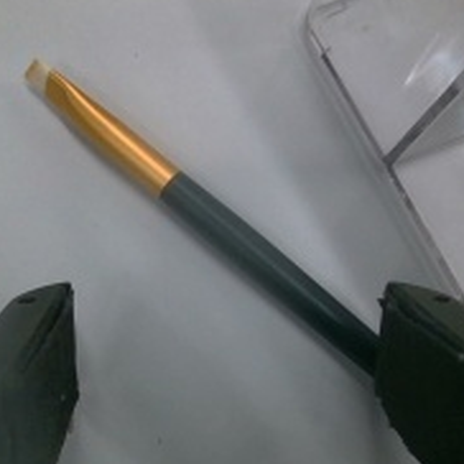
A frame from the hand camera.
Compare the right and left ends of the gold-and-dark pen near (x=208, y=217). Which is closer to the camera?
right
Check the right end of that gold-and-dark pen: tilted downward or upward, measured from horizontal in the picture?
down
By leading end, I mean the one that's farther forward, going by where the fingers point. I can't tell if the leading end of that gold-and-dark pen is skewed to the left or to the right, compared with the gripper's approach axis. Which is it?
left
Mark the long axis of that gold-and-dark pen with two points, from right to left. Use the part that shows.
(x=382, y=361) and (x=29, y=69)
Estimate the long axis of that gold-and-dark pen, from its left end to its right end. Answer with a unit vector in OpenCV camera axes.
x=0.77, y=0.63, z=-0.08
